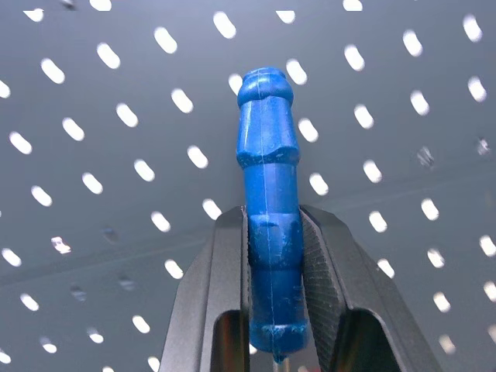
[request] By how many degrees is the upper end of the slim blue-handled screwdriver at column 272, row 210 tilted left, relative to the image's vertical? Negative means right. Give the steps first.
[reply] Ends: upper column 265, row 67; lower column 279, row 362
Result: 3
